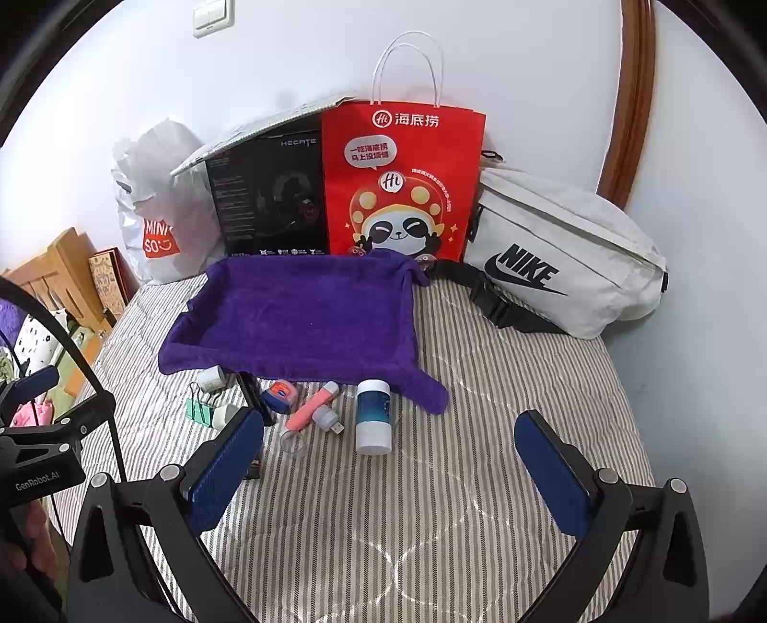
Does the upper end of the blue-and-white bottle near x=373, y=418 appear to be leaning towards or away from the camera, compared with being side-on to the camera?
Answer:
Away.
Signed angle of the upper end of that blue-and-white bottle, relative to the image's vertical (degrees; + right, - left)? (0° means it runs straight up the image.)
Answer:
1
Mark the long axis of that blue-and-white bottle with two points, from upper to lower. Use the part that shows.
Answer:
x=374, y=379 and x=373, y=456
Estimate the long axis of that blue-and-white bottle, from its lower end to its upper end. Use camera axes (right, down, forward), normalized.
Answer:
(0.00, -0.73, 0.68)
